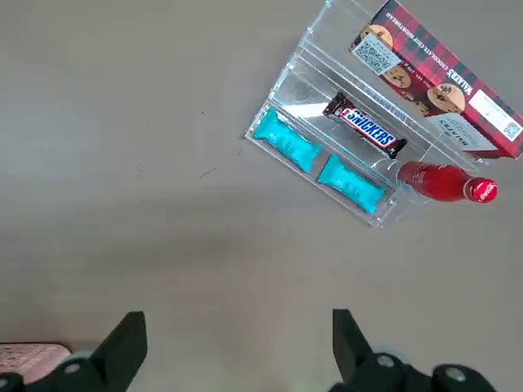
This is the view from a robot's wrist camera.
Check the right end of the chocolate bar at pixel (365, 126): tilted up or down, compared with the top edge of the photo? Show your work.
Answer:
Ends: right (399, 153); left (331, 100)
Result: down
